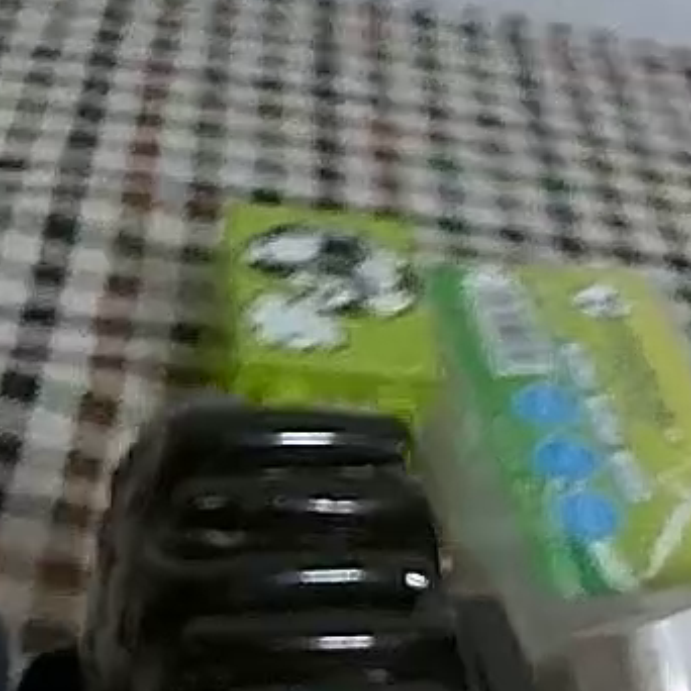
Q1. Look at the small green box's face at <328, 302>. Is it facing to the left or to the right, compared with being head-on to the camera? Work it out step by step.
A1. Normal (right, down, forward): [0.19, -0.72, -0.66]
Result: Right

